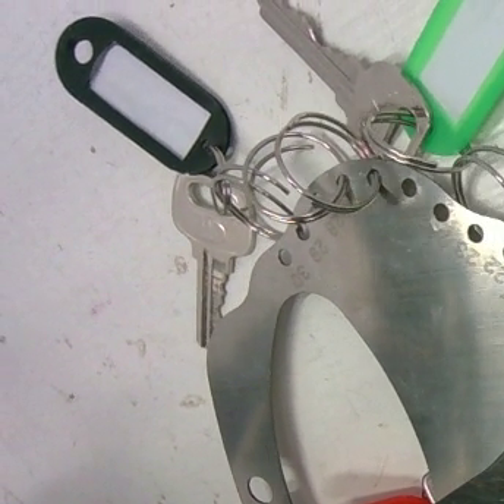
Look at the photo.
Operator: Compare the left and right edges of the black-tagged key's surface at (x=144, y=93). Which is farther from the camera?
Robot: the left edge
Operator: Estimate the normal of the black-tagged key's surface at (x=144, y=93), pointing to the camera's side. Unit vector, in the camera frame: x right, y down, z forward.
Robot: x=-0.68, y=0.17, z=-0.71
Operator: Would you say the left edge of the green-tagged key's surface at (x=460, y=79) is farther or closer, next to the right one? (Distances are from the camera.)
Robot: farther
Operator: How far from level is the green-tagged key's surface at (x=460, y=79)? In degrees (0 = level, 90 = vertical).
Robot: 2°
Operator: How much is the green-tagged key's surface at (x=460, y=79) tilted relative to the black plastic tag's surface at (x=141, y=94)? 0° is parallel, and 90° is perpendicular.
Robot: 6°
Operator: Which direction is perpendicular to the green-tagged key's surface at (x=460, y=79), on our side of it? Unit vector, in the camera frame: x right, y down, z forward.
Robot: x=-0.73, y=0.23, z=-0.65
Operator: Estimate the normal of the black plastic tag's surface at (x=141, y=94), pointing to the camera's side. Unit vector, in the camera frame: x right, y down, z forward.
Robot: x=-0.68, y=0.17, z=-0.72
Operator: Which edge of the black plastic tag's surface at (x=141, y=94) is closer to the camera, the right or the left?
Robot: the right edge
